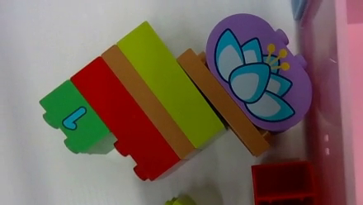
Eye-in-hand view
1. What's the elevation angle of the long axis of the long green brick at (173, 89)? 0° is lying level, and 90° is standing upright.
1 degree
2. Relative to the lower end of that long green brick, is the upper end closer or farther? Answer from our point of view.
Farther
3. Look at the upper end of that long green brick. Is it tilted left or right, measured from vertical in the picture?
Left
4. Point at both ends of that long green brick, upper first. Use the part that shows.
(130, 31) and (210, 139)
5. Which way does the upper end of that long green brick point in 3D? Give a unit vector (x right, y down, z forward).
x=-0.57, y=-0.78, z=0.24
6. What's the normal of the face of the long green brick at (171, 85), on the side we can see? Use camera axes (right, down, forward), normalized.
x=-0.18, y=-0.17, z=-0.97
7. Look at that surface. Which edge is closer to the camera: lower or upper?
Lower
